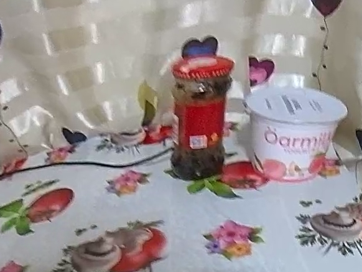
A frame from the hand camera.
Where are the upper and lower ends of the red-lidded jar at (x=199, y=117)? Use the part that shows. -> (x=202, y=55) and (x=199, y=179)
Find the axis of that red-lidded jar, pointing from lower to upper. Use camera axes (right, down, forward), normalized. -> x=-0.08, y=-0.89, z=-0.44
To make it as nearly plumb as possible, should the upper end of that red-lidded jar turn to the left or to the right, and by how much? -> turn it 1° right
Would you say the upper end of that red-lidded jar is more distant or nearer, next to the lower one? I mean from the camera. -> nearer
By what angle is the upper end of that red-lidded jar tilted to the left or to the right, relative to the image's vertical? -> 1° right
